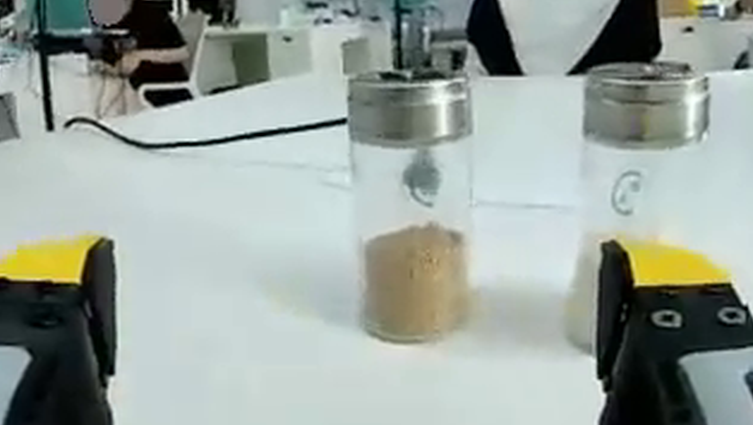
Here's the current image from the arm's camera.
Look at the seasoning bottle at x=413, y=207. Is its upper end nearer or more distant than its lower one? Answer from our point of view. nearer
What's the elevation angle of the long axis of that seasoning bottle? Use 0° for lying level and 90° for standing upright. 87 deg
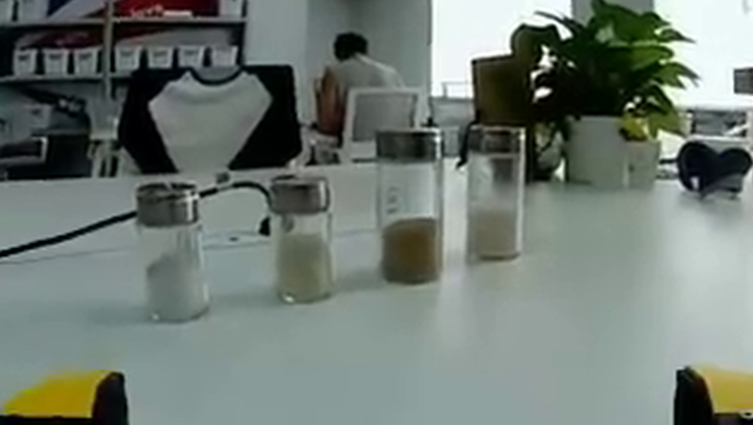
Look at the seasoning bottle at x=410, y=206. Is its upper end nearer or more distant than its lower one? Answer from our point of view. nearer
